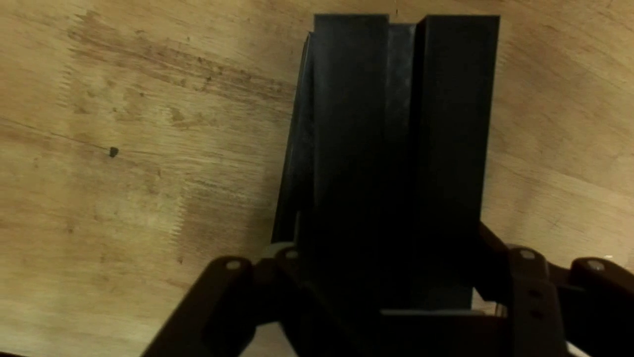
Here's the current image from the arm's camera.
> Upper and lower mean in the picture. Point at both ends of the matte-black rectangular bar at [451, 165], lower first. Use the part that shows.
[440, 310] and [463, 12]
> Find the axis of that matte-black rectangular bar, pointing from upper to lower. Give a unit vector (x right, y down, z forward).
(0.00, 0.98, 0.21)
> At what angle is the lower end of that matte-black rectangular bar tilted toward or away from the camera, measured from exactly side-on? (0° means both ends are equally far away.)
Away by 11 deg
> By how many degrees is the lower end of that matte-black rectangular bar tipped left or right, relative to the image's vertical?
Left by 4 deg
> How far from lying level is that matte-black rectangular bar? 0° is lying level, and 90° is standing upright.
1 deg
